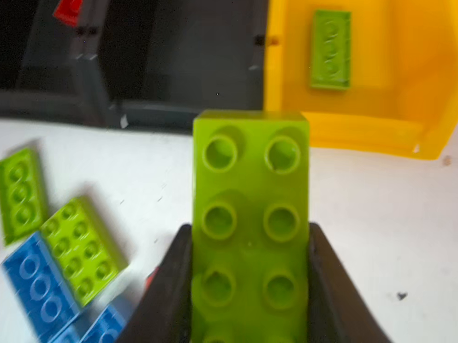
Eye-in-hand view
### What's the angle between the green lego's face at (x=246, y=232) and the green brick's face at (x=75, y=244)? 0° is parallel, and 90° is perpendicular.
13 degrees

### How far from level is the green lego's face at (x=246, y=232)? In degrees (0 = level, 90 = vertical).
13 degrees

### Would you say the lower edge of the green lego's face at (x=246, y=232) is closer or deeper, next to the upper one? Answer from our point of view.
deeper

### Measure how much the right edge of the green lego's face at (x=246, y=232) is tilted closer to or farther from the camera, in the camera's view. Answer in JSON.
{"direction": "closer", "degrees": 2}

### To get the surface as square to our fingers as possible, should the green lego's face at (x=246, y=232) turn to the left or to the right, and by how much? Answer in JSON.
{"turn": "right", "degrees": 3}

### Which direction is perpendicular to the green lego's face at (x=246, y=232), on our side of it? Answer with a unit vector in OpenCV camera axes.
(-0.09, 0.23, -0.97)

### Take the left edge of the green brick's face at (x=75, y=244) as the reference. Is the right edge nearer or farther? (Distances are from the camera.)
nearer

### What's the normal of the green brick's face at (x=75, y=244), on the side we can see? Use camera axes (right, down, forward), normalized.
(-0.13, 0.01, -0.99)

